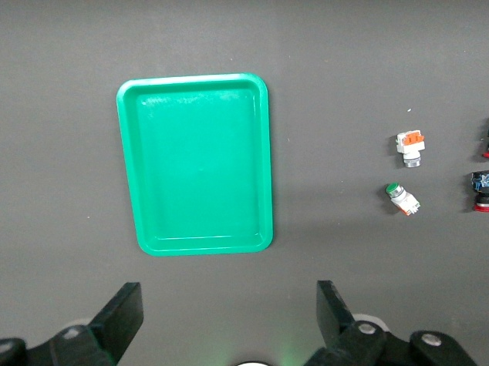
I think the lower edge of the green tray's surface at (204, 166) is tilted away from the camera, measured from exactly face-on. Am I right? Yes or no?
yes
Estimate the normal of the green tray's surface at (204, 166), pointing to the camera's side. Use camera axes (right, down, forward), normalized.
x=-0.02, y=0.22, z=-0.97
